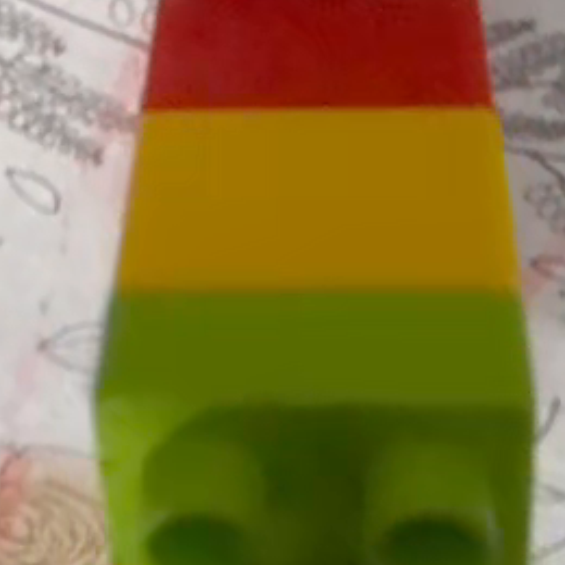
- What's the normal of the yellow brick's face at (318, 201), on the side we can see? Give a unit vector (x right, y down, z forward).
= (-0.02, -0.69, -0.72)
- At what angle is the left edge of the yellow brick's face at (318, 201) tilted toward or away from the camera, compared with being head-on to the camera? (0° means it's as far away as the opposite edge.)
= 0°
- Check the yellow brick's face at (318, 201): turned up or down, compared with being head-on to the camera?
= up
